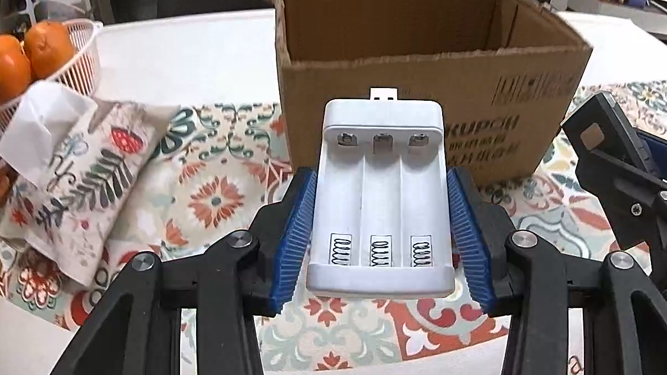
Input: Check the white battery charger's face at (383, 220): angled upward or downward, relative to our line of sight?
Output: Upward.
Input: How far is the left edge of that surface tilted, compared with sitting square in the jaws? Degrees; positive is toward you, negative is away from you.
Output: 0
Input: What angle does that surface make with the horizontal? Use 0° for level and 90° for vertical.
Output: 14°.
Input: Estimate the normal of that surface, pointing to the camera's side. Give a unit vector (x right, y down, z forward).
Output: [-0.10, -0.42, -0.90]
